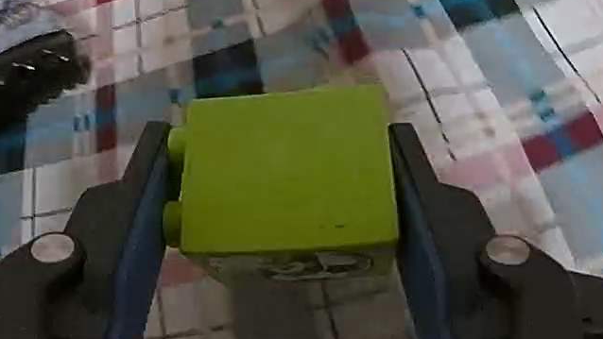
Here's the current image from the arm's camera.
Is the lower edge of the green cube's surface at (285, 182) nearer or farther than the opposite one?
nearer
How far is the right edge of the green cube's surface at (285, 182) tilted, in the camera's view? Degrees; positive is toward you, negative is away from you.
7
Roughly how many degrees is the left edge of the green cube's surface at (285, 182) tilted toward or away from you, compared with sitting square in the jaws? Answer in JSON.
{"direction": "away", "degrees": 8}
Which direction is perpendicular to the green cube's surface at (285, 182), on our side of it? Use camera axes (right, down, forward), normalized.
(-0.09, -0.37, -0.92)
